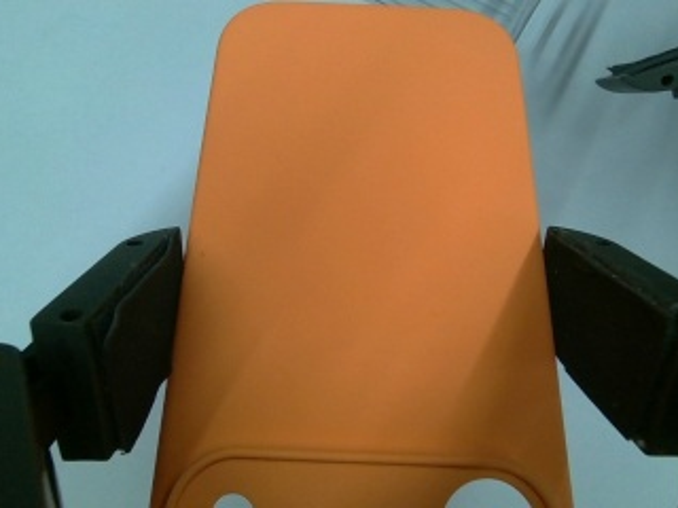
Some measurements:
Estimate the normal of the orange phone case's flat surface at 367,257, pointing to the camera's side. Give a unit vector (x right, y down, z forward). [0.03, -0.33, -0.95]
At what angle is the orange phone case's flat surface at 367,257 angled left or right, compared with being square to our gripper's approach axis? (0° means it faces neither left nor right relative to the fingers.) right by 1°
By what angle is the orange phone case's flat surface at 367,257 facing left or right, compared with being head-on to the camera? right by 5°
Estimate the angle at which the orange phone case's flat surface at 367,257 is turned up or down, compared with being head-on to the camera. up by 19°
